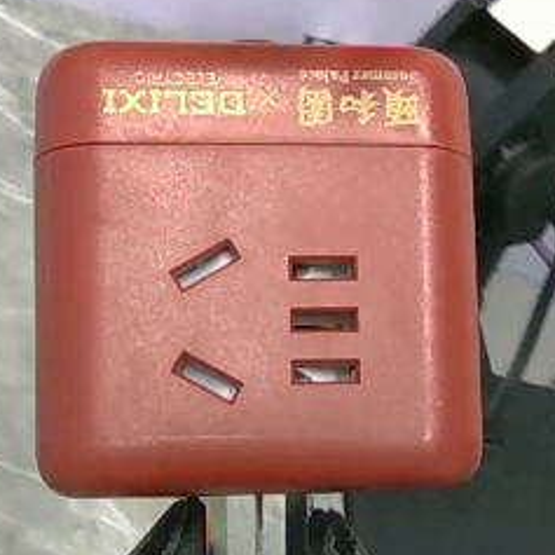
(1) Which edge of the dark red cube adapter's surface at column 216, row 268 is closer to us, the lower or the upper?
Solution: the lower edge
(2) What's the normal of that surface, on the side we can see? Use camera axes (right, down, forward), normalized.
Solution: x=0.02, y=-0.18, z=-0.98
